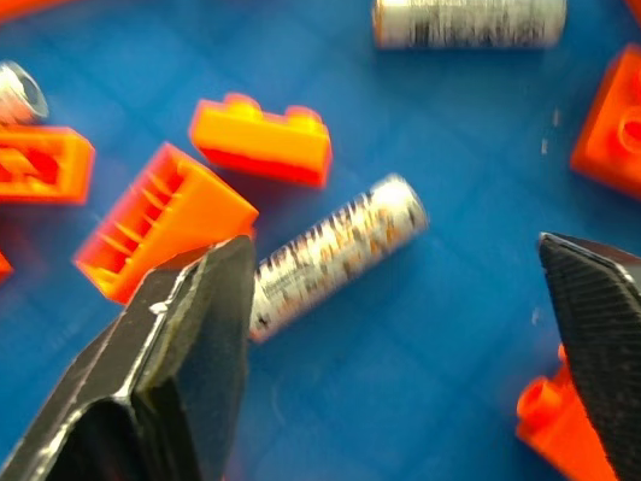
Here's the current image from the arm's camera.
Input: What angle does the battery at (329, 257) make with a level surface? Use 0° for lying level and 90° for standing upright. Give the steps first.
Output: Ends: left (239, 320); right (416, 196)
Axis, right to left (right, down, forward): x=-0.82, y=0.57, z=-0.01
Up: x=-0.03, y=-0.17, z=-0.98
Result: 3°
